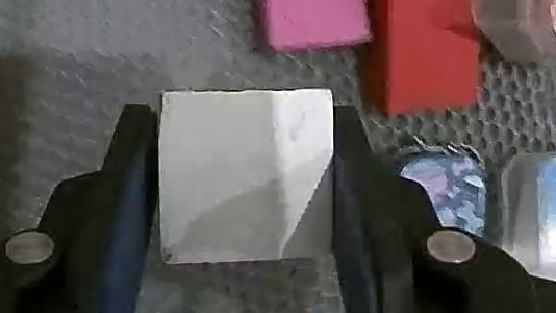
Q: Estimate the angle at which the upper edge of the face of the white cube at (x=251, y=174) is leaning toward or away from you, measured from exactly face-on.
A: toward by 3°
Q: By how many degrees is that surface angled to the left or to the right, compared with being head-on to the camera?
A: right by 3°
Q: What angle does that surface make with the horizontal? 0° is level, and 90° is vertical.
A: 5°
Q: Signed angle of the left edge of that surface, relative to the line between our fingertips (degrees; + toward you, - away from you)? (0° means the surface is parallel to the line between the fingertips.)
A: 2
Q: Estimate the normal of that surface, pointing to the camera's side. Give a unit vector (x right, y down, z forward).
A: x=0.10, y=0.03, z=-0.99
